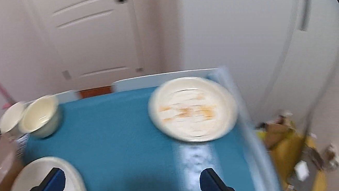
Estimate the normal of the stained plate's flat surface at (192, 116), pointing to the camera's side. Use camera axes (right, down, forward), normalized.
x=0.01, y=-0.70, z=-0.71

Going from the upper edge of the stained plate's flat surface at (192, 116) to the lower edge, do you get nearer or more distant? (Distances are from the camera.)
nearer

